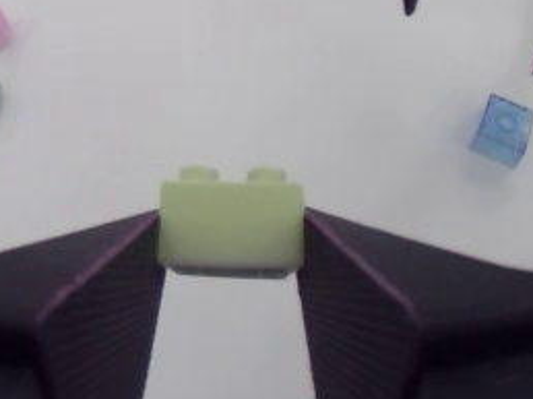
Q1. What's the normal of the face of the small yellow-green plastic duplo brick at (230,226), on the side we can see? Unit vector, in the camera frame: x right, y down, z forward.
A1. x=0.05, y=-0.08, z=-1.00

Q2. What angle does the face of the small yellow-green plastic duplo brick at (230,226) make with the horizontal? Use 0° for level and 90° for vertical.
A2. 20 deg.

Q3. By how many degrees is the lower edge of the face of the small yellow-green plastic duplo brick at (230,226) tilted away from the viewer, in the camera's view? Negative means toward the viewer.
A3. -1

